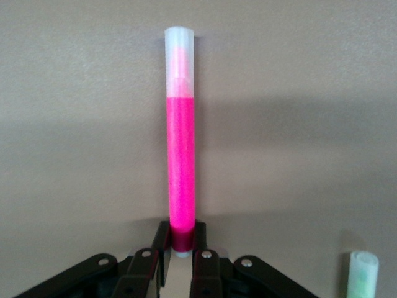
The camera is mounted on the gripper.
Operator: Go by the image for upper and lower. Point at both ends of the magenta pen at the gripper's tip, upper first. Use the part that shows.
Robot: column 179, row 26 and column 183, row 256
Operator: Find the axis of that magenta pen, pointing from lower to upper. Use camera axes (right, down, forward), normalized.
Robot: [-0.01, -0.99, -0.15]
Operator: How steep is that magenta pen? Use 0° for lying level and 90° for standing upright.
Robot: 5 degrees
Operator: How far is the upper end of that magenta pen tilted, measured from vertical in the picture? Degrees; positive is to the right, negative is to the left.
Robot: -1
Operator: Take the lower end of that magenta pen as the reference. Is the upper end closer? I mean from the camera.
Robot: yes
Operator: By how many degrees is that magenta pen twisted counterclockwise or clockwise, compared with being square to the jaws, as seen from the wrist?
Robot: 0 degrees
